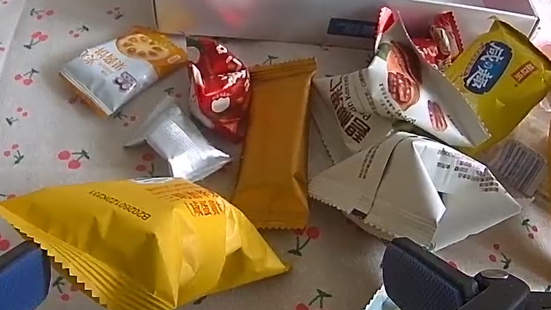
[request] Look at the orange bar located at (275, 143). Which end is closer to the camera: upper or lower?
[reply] The lower end.
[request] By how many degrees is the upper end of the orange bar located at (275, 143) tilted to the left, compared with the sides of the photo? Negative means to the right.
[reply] -5
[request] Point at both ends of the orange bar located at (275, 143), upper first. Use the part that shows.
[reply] (282, 56) and (267, 231)
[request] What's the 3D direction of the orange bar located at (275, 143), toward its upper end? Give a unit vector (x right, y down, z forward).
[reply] [0.07, -0.81, 0.58]
